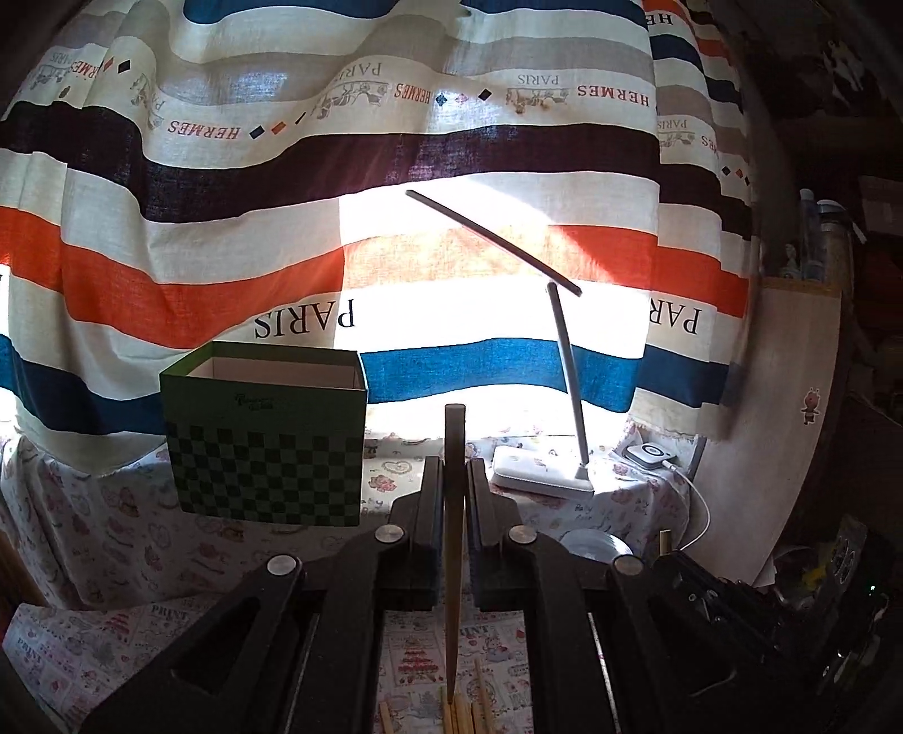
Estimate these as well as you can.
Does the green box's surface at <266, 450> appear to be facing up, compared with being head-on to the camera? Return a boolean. False
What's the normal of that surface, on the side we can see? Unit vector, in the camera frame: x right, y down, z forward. (0.30, 0.27, -0.91)
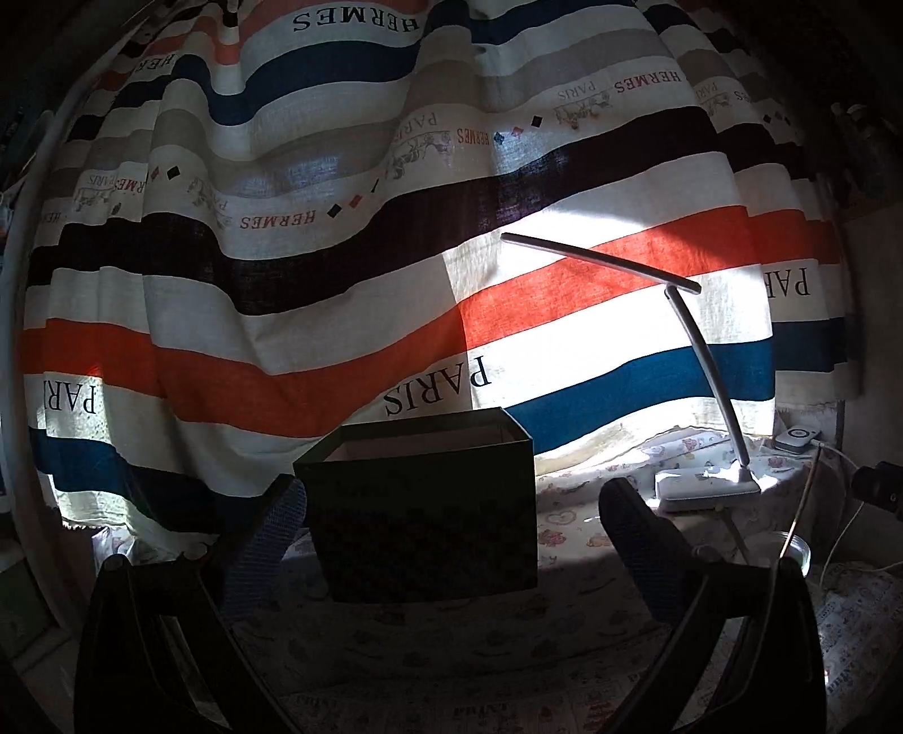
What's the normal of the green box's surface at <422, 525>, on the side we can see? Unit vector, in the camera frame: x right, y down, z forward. (0.02, 0.06, -1.00)
